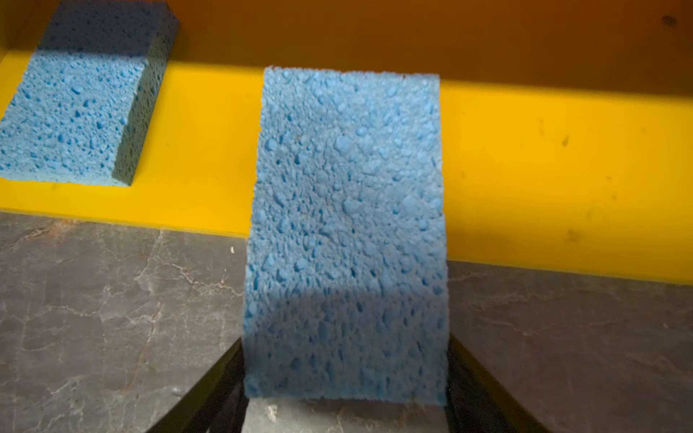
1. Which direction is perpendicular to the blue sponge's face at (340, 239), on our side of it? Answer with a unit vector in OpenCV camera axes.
x=0.02, y=-0.19, z=-0.98
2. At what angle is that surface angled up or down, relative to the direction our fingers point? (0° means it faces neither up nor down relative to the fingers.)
Up by 39 degrees
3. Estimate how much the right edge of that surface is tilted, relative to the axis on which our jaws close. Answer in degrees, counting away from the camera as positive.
-1
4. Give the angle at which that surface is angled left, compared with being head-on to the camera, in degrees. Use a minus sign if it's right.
0
